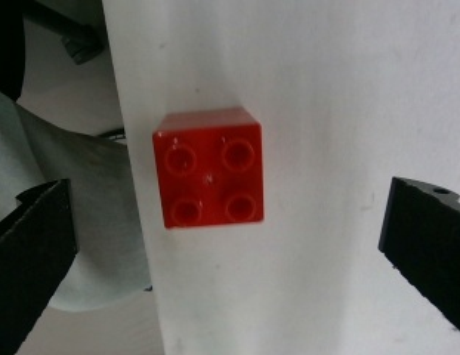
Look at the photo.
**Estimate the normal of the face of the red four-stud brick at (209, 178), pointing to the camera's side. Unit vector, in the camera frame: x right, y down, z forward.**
(0.09, 0.27, -0.96)

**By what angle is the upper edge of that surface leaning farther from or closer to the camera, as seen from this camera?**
Closer to the camera by 16°

